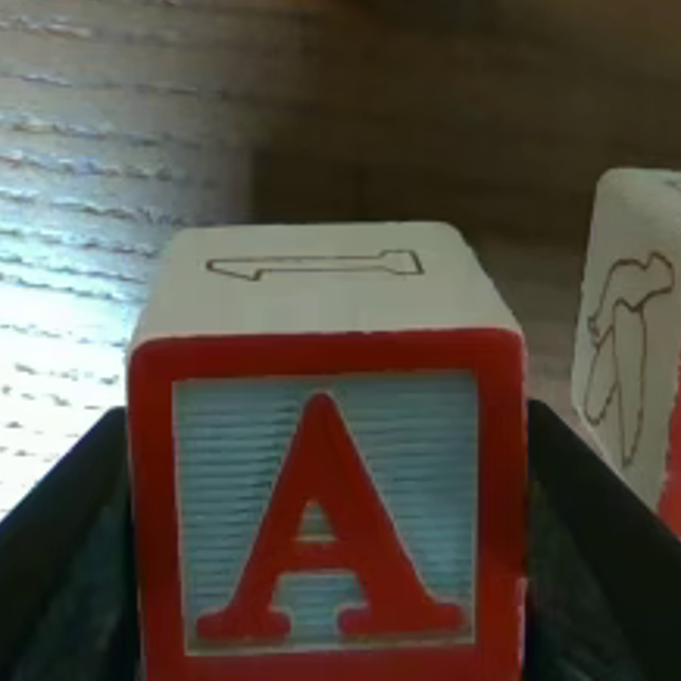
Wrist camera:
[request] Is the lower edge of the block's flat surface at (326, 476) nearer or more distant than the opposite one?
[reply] More distant.
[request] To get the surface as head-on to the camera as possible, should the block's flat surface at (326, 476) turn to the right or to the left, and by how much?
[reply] Turn it left by 5 deg.
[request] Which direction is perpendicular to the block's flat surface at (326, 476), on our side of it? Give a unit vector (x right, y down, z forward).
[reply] [0.09, 0.29, -0.95]
